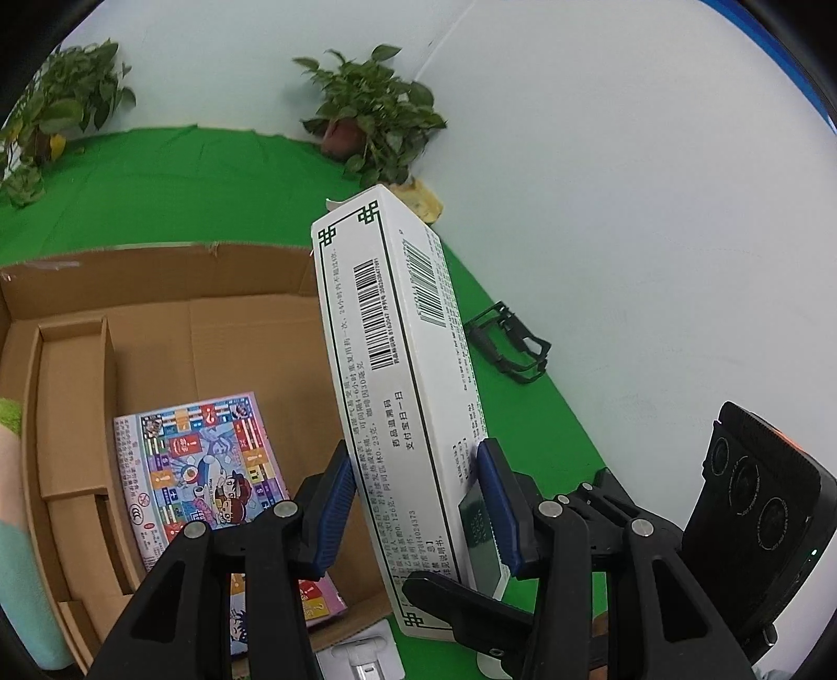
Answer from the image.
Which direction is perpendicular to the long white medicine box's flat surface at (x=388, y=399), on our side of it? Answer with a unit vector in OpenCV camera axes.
[-0.39, -0.09, -0.92]
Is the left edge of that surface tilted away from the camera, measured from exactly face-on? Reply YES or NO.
YES
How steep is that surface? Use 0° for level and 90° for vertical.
66°.
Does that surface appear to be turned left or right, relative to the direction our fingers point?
Left.
